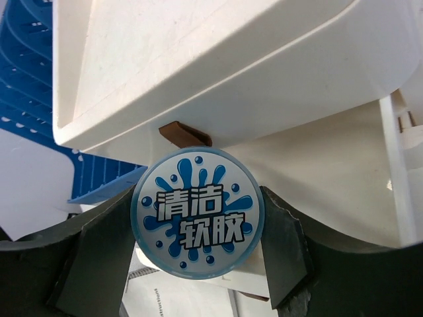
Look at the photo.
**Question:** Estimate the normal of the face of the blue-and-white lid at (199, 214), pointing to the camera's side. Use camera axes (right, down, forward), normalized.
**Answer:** [0.10, -0.11, -0.99]

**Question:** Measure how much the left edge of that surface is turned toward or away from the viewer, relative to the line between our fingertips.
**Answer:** 5° toward

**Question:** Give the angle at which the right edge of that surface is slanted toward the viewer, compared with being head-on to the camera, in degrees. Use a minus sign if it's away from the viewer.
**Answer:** -3

